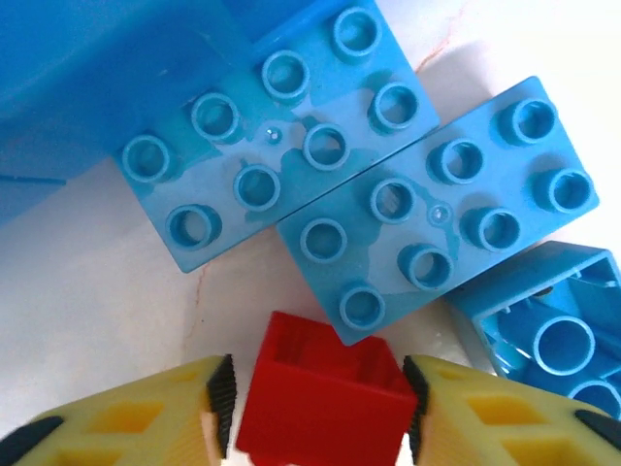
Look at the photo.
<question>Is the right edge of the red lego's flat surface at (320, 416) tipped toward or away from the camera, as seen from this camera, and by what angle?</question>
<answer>0°</answer>
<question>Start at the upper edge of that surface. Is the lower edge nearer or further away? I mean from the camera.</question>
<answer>further away</answer>
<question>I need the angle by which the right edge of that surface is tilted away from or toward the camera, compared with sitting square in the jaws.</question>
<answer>1° toward</answer>
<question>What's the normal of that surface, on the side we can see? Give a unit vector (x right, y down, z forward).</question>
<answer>x=-0.02, y=0.13, z=-0.99</answer>
